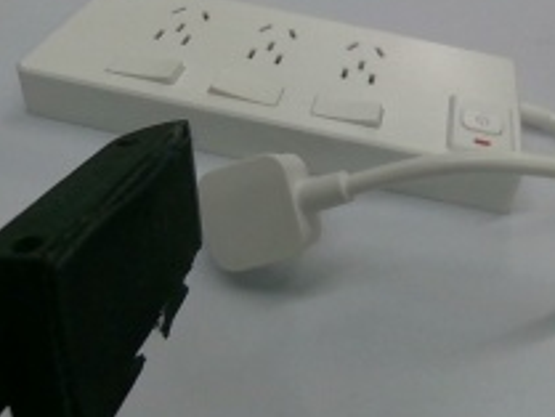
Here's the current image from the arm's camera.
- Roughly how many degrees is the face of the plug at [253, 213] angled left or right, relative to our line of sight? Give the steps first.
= Normal (right, down, forward): (-0.42, 0.16, -0.89)
Result: Left by 27 deg.
